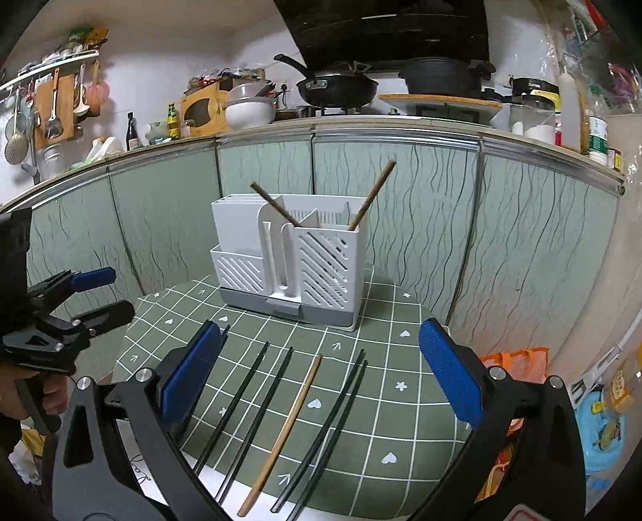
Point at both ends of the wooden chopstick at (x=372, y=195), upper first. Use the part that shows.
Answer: (x=393, y=160) and (x=350, y=231)
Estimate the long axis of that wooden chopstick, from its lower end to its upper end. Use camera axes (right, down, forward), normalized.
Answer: (0.37, -0.64, -0.68)
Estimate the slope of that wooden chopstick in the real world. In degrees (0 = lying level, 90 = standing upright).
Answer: 61 degrees
